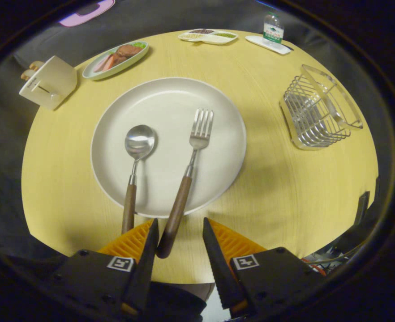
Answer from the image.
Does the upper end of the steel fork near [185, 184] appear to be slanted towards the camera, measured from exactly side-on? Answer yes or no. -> No
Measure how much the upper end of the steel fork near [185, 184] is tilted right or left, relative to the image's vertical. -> 17° right
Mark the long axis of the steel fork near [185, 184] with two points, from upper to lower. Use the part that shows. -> [207, 109] and [161, 258]
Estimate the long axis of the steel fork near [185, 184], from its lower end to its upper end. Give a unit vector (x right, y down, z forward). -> (0.21, -0.87, 0.45)
